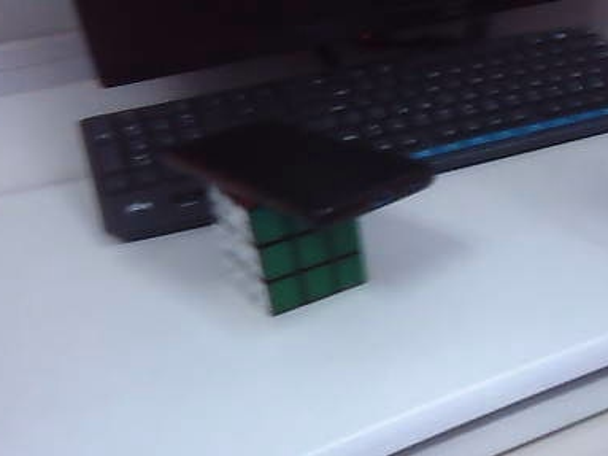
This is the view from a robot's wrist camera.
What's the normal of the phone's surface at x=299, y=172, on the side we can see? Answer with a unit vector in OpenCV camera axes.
(-0.17, -0.90, -0.39)
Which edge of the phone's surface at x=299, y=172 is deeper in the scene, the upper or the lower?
The upper edge
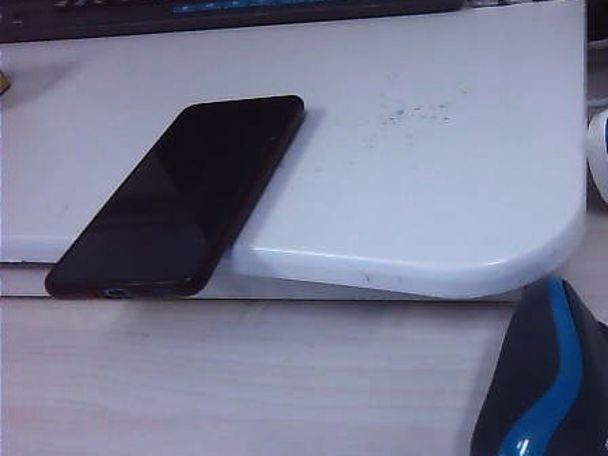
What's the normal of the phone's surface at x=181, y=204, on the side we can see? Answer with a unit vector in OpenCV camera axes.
(-0.29, -0.77, -0.56)
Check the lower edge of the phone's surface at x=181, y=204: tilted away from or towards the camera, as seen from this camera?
Towards the camera
